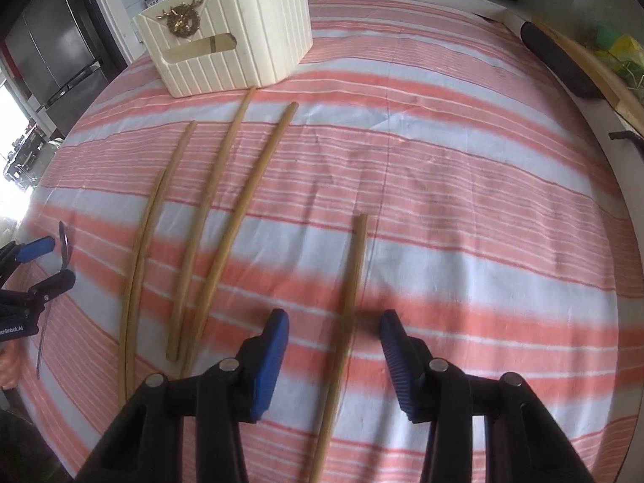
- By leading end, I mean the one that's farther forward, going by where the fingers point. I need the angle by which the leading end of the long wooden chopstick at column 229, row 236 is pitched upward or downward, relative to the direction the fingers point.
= 52 deg upward
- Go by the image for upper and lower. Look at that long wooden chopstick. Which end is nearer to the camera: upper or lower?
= The lower end
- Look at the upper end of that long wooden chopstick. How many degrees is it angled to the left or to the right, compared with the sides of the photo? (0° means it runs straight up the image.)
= 22 deg to the right
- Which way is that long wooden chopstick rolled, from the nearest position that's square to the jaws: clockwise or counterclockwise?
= Clockwise
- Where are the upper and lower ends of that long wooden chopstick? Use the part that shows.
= column 295, row 102 and column 184, row 378
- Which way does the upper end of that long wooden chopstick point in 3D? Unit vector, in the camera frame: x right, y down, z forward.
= x=0.25, y=-0.89, z=0.38
